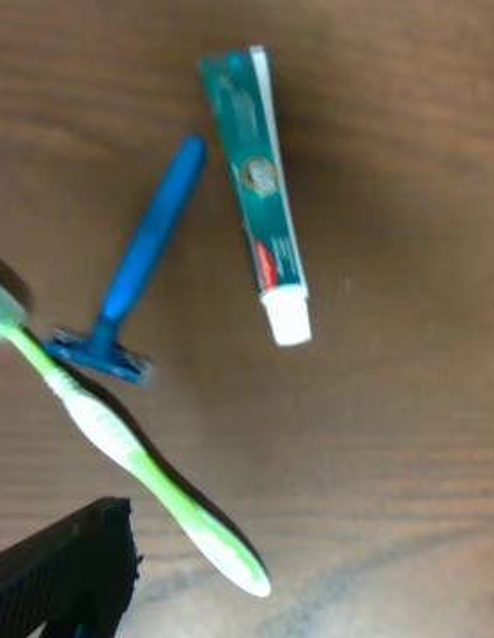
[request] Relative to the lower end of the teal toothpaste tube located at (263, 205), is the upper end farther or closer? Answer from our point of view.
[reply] farther
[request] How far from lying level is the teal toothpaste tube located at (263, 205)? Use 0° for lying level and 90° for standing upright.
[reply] 4°
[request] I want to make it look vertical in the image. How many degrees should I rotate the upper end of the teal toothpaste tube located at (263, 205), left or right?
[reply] turn it 12° right
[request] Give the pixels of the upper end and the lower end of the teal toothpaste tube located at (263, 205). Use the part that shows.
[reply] (231, 49) and (292, 345)
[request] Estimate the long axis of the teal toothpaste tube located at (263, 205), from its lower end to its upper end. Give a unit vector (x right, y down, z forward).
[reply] x=-0.18, y=-0.96, z=0.22
